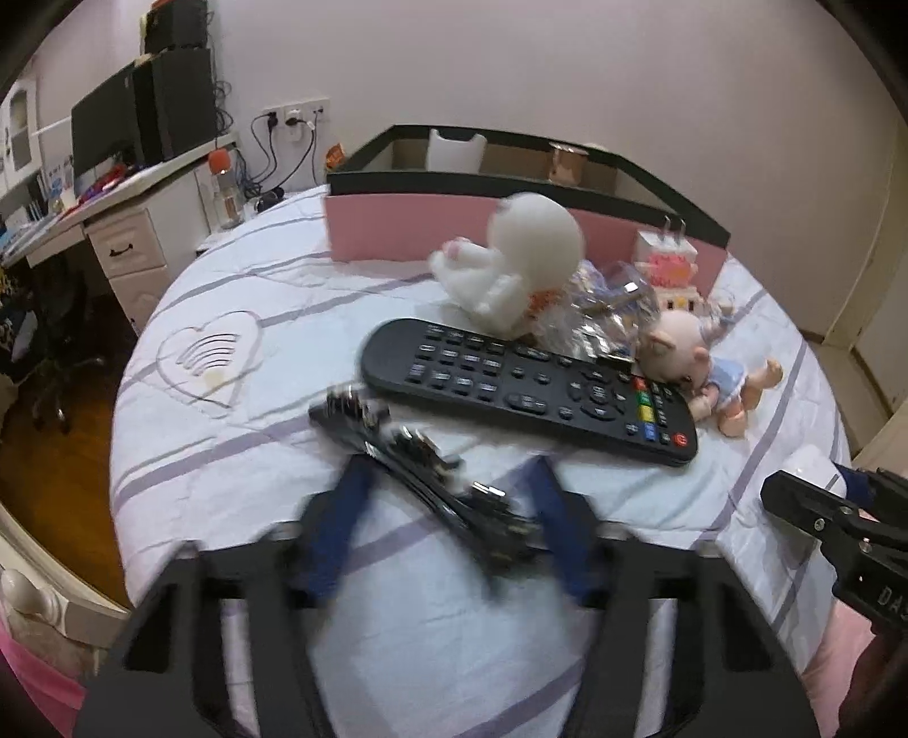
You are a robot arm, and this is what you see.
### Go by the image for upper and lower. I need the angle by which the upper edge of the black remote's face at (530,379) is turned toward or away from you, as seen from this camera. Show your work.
Normal (right, down, forward): (0.11, -0.69, -0.71)
Result: 44° away

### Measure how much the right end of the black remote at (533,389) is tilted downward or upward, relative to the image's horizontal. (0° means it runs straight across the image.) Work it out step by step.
Ends: right (701,435); left (363,344)
Result: 15° down

